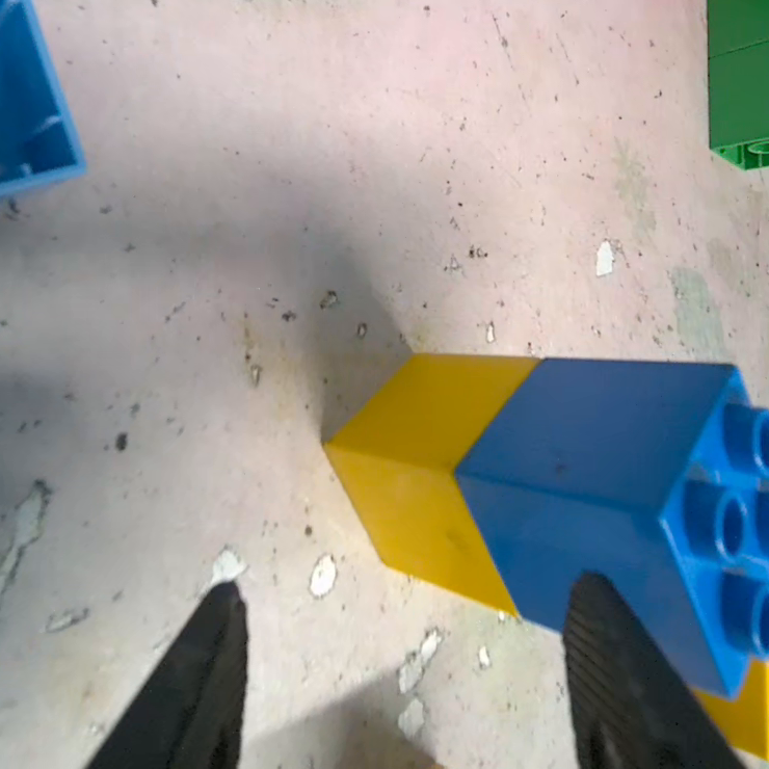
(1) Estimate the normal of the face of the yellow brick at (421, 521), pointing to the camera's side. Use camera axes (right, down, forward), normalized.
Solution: x=-0.68, y=0.55, z=-0.48
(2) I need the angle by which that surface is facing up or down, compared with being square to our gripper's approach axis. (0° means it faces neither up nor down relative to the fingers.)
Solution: 6 degrees down.
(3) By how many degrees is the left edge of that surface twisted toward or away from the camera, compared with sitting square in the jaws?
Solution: 41 degrees away.
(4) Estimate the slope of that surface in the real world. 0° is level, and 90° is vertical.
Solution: 88 degrees.
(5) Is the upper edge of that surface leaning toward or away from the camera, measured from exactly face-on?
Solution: Toward.
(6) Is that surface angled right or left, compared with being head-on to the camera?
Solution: Left.
